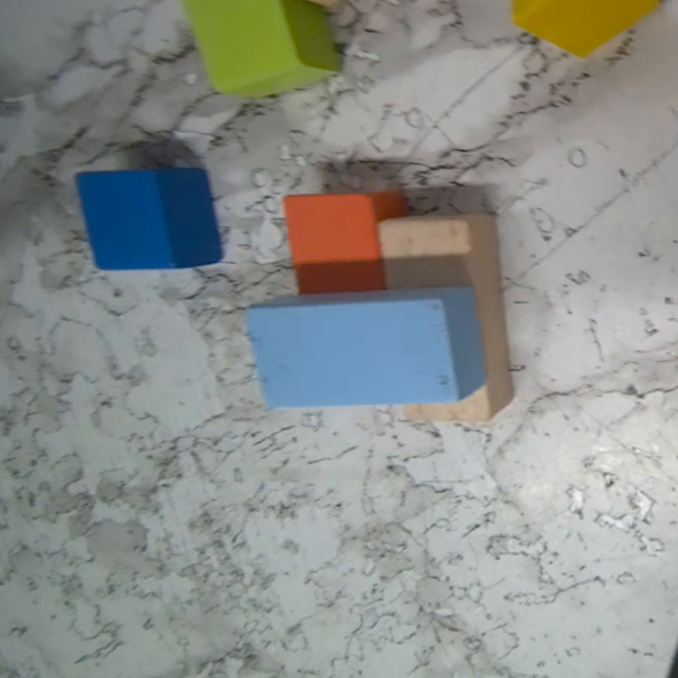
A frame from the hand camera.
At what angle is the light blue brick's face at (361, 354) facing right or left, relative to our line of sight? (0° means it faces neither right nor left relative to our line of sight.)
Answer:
left by 41 degrees
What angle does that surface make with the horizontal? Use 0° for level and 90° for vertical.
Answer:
1 degree
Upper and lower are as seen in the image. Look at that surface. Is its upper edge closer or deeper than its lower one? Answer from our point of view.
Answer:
closer
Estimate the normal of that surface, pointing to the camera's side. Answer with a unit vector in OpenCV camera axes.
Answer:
(-0.65, 0.27, -0.71)
